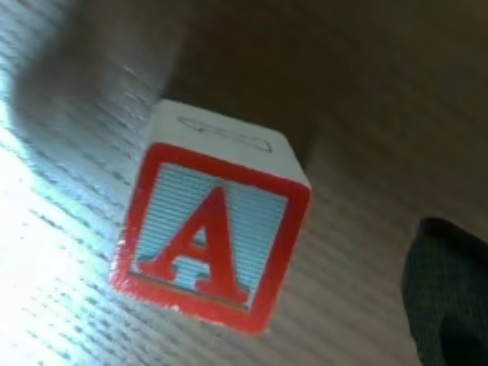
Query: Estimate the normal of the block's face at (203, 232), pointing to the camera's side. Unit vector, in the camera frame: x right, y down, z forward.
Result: (0.10, 0.37, -0.92)
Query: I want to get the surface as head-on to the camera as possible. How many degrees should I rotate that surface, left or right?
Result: turn it 2° left
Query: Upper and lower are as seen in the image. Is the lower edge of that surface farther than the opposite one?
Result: yes
